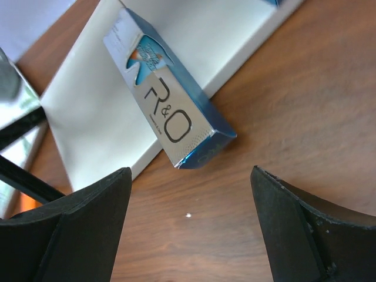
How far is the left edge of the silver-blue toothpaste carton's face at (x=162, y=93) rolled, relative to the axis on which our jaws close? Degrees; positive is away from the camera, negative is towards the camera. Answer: 31
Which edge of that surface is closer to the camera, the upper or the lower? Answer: the lower edge
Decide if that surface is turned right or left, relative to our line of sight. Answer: left
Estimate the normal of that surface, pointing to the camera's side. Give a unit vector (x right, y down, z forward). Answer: (-0.54, -0.11, -0.83)
